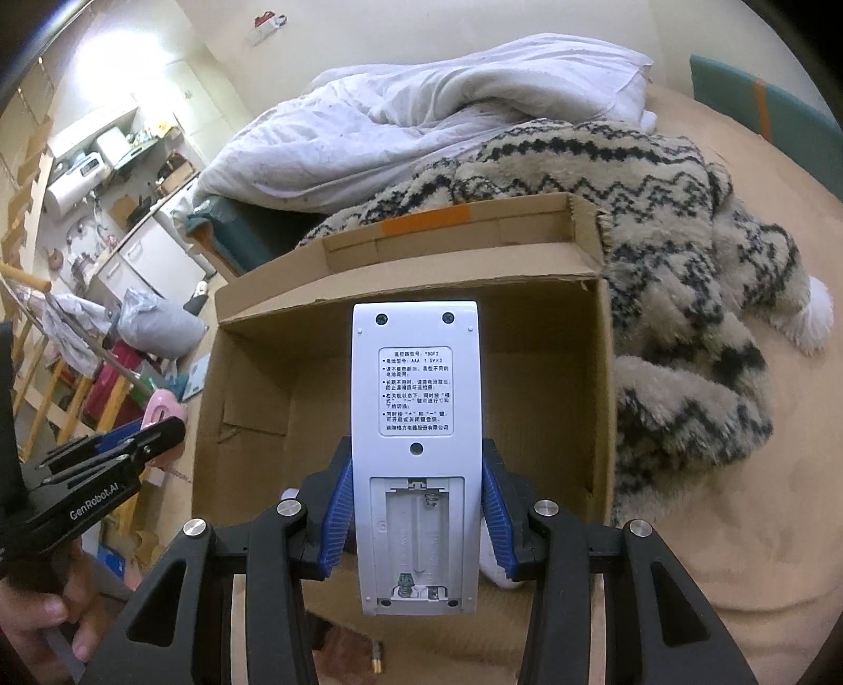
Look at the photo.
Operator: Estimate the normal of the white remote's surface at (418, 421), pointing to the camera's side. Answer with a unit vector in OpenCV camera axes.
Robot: [-0.04, -0.20, -0.98]
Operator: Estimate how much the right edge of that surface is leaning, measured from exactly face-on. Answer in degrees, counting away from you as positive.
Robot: -3
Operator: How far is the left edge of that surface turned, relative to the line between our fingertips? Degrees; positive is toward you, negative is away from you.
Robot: -3
